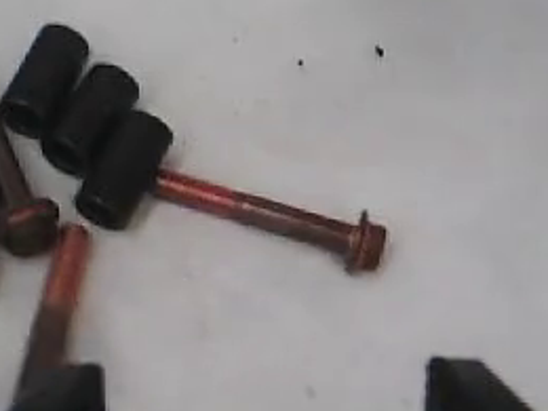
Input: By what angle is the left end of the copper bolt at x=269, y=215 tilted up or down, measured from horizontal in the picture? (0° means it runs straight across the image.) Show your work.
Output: Ends: left x=155, y=181; right x=383, y=251
Result: 17° up
